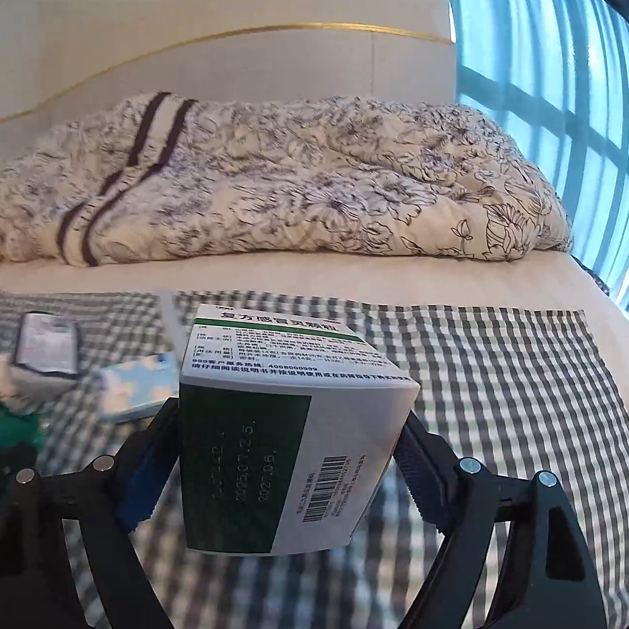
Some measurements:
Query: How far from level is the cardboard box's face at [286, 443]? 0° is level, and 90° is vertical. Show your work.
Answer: Normal (right, down, forward): x=0.24, y=0.23, z=-0.94
Up: x=-0.01, y=-0.79, z=-0.62
Result: 66 degrees
